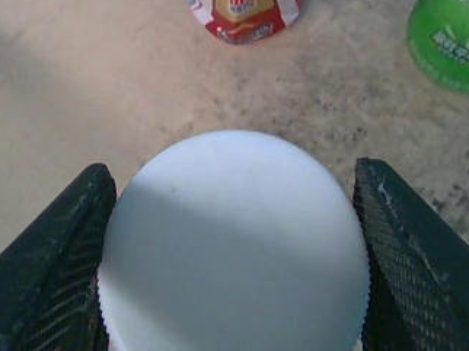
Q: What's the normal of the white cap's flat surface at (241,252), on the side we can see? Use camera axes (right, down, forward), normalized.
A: (0.00, -0.32, -0.95)
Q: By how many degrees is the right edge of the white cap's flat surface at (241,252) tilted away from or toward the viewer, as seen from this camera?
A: Away from the viewer by 1°.
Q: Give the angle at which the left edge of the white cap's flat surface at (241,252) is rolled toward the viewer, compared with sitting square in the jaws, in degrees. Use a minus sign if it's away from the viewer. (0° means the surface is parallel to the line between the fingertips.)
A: 1
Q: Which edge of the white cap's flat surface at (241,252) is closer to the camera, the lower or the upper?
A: The lower edge.
